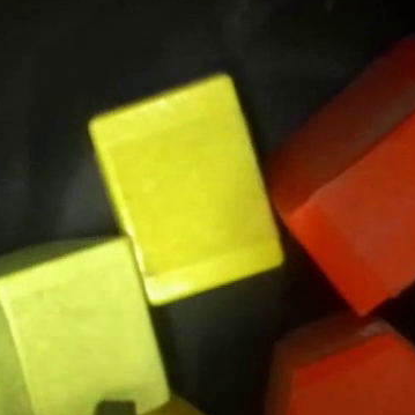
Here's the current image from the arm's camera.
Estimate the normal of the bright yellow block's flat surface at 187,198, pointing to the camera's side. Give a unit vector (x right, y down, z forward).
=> [0.06, 0.07, -1.00]
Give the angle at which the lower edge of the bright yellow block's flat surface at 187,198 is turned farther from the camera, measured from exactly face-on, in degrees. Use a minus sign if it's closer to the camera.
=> 4
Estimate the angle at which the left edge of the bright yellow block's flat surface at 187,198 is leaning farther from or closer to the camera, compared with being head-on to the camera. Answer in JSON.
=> {"direction": "closer", "degrees": 2}
